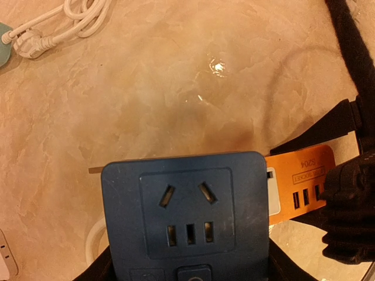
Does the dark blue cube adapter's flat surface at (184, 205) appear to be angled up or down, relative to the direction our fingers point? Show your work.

Normal (right, down, forward): x=0.13, y=-0.11, z=-0.99
Fingers: x=0.00, y=-0.44, z=0.90
Result: Up

